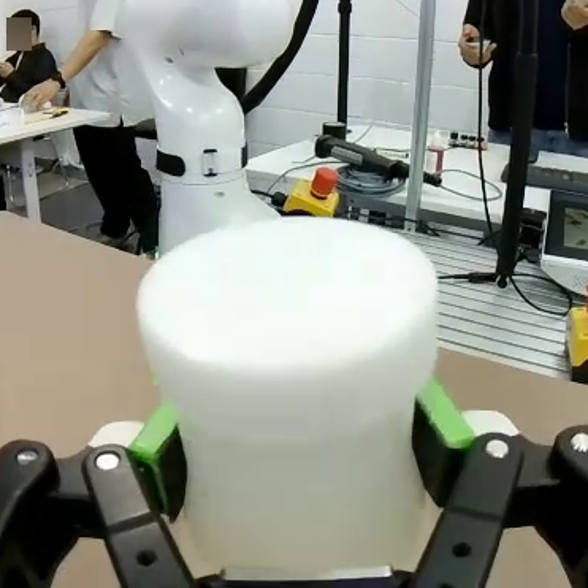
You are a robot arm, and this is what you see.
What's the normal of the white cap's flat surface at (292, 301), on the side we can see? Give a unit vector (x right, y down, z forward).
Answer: (-0.07, -0.85, -0.52)
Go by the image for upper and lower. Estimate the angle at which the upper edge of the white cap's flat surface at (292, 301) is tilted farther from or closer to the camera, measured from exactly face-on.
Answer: farther from the camera by 58 degrees
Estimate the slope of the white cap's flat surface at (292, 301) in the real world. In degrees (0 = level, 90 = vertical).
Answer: 6 degrees
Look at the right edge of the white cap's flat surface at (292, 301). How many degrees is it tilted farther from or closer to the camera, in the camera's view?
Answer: closer to the camera by 7 degrees
